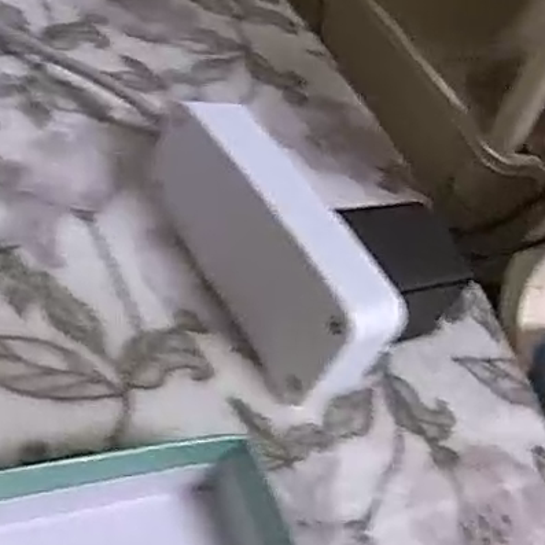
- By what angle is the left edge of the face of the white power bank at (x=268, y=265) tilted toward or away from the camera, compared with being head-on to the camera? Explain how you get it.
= Normal (right, down, forward): x=-0.72, y=0.13, z=-0.69
Result: 46° away from the camera
